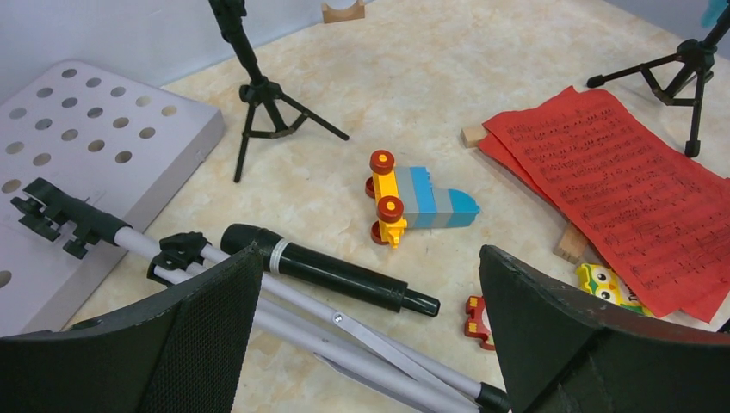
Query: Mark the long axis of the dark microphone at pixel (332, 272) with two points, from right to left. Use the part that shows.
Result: (438, 311) and (224, 232)
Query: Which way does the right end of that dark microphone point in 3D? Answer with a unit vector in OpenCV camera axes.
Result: x=0.93, y=0.31, z=-0.18
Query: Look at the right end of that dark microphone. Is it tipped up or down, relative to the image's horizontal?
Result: down
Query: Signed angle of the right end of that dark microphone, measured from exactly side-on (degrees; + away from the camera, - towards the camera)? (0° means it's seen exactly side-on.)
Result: -13
